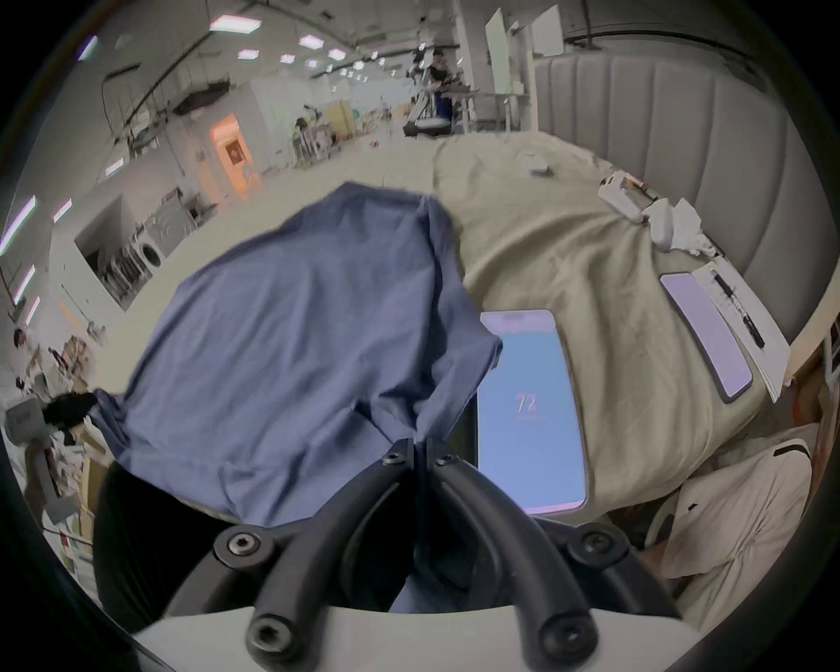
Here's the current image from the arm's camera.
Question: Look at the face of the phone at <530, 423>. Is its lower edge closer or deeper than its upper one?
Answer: closer

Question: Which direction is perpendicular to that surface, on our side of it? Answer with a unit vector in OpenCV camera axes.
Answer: (-0.19, -0.58, -0.79)

